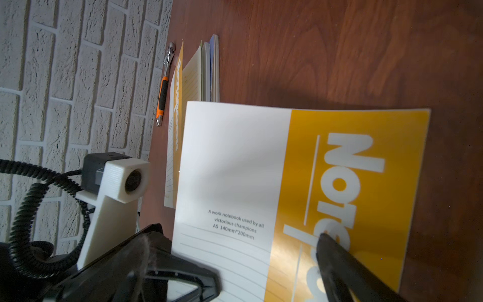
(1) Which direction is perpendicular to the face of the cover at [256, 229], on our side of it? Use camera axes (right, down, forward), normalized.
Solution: [-0.33, 0.05, -0.94]
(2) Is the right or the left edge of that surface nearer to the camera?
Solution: the right edge
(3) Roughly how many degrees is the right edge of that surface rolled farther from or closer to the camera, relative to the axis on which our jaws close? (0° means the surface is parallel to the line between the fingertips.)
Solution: closer to the camera by 22 deg
